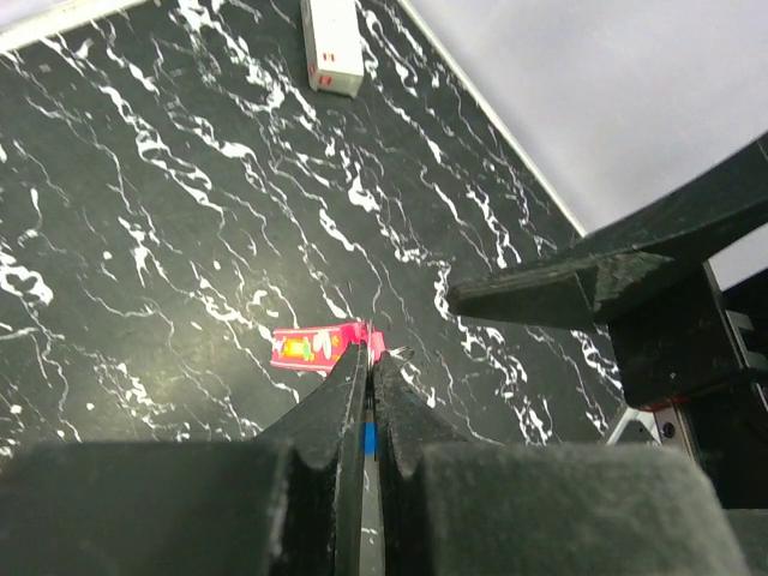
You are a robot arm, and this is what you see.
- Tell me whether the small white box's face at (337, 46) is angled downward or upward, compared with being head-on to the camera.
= up
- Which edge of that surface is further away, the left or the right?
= right
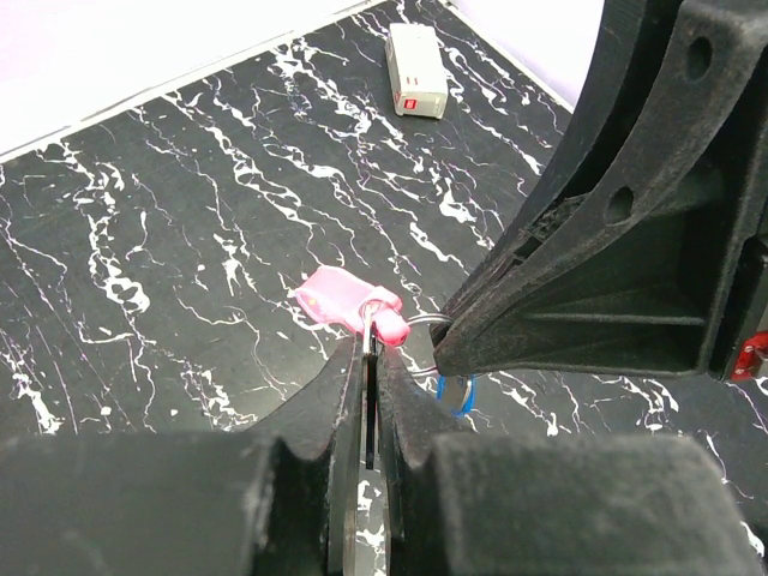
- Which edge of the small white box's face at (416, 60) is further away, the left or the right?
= right
